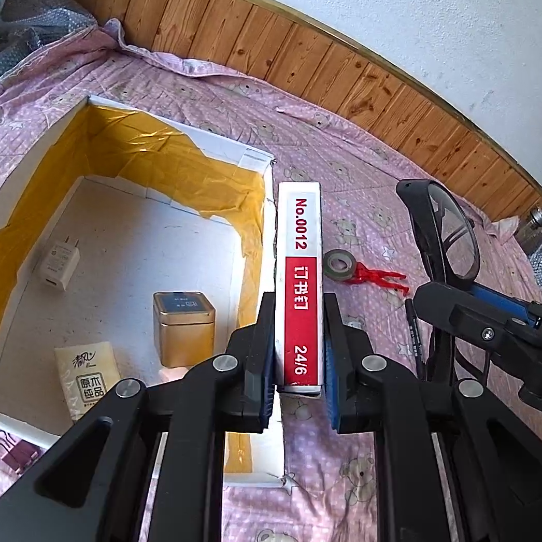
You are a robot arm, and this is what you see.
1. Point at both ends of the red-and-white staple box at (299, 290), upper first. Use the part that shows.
(300, 182) and (297, 396)
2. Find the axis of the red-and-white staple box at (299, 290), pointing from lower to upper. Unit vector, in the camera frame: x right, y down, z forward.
(0.04, -0.98, 0.21)
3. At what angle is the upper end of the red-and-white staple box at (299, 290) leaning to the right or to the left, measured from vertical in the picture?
1 degree right.
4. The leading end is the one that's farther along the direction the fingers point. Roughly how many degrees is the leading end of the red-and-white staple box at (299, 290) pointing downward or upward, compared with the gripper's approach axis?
53 degrees up.
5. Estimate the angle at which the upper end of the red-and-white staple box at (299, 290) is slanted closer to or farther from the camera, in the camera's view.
10 degrees farther.
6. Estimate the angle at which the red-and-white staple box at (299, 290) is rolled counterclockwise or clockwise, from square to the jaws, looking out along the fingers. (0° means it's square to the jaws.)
1 degree CW.
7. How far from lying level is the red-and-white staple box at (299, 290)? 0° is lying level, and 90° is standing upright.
21 degrees.
